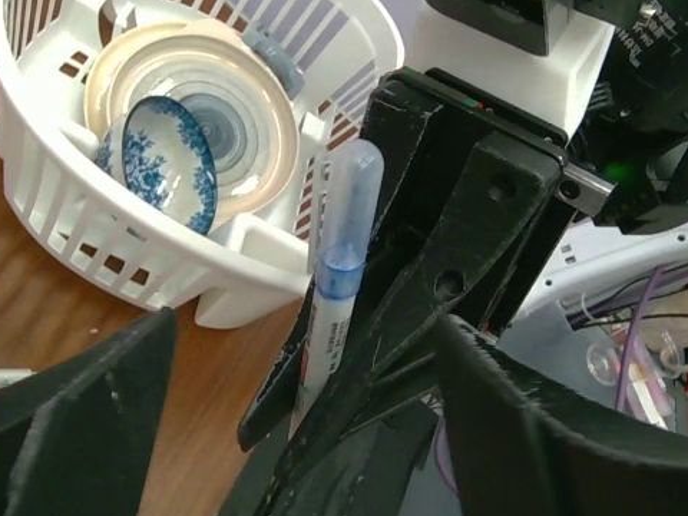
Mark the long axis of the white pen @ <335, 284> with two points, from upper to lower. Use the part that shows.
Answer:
<367, 140> and <301, 434>
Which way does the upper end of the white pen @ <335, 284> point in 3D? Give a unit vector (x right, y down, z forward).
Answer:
[0.17, -0.71, -0.68]
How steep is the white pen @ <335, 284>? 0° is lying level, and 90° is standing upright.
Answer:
61°
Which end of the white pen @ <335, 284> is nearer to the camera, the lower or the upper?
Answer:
the upper end
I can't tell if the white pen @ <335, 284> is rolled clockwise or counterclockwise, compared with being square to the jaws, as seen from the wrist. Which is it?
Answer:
clockwise
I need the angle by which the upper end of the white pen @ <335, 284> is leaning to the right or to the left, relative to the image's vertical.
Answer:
to the right by 13°
